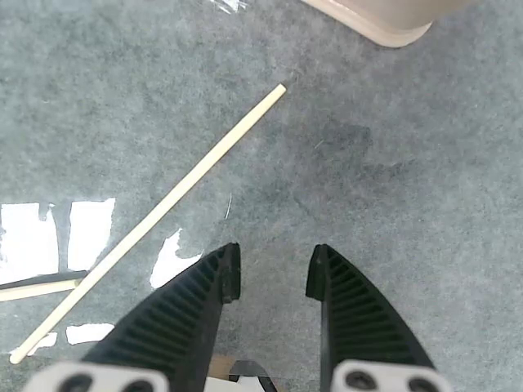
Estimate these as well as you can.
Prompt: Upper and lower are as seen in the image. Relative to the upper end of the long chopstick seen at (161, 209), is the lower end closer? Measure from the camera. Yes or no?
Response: no

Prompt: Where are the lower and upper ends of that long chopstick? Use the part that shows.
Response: (11, 361) and (283, 85)

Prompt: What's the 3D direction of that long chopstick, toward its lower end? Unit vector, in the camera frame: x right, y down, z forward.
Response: x=-0.71, y=0.70, z=0.09

